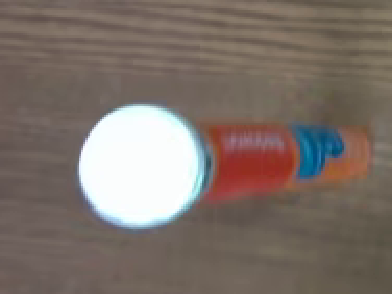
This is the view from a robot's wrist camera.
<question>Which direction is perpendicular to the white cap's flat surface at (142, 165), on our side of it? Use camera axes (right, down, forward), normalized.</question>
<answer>x=-0.52, y=0.07, z=-0.85</answer>
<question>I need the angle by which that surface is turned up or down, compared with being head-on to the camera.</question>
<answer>down by 6°</answer>
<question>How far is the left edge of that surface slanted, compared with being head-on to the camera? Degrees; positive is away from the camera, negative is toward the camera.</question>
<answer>34</answer>
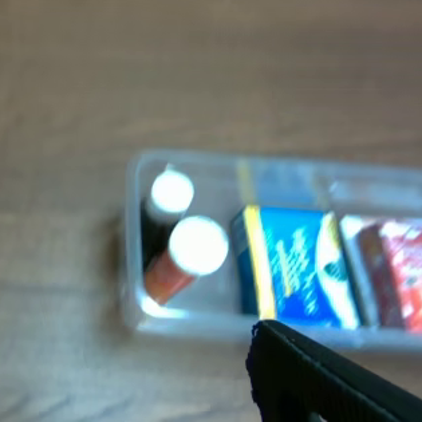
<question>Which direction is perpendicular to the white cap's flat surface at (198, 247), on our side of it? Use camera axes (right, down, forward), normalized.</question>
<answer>x=0.28, y=-0.43, z=-0.86</answer>
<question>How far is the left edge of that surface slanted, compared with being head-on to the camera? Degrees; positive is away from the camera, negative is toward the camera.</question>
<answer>-16</answer>
